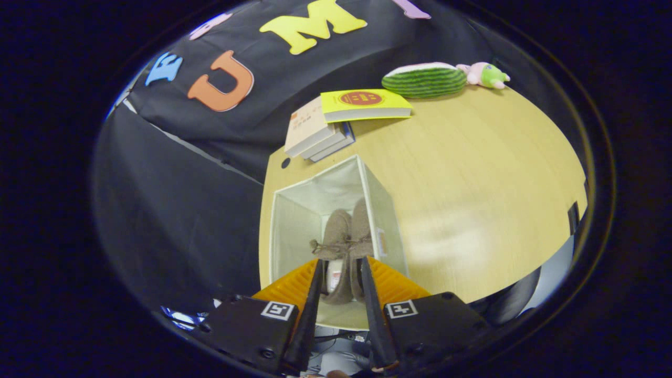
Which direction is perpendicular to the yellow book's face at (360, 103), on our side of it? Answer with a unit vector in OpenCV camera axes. (-0.11, -0.51, -0.85)
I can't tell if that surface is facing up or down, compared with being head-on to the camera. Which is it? Up.
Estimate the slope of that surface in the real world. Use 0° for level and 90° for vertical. 29°.
